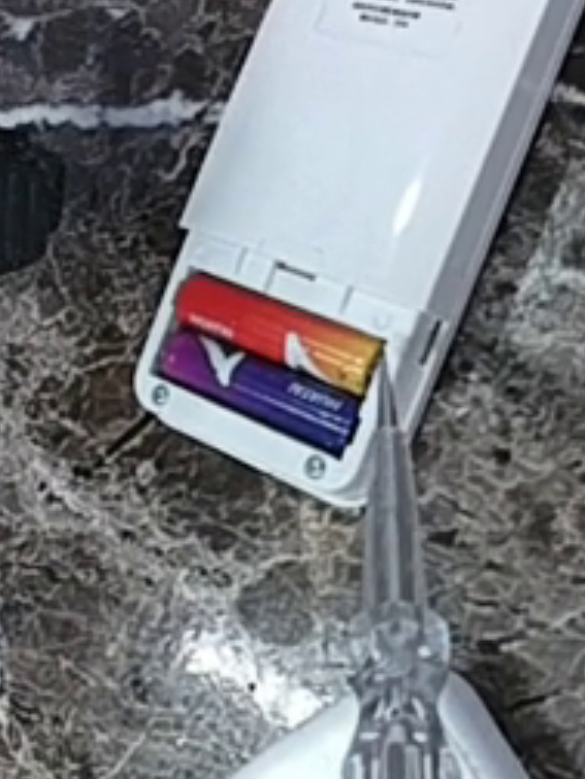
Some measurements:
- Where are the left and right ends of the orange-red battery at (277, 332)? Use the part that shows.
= (178, 295) and (375, 369)
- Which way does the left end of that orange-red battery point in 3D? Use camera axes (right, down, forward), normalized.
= [-0.79, -0.32, 0.52]
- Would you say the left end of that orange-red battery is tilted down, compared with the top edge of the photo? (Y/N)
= N
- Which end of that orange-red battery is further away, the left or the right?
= Left.
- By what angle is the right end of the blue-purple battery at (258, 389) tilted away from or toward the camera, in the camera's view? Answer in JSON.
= {"direction": "toward", "degrees": 33}
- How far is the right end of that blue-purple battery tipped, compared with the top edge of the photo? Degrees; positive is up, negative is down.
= -24
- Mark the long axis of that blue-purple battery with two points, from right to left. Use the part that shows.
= (353, 430) and (163, 348)
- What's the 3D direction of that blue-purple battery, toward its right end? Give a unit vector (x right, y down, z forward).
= [0.79, 0.34, -0.51]
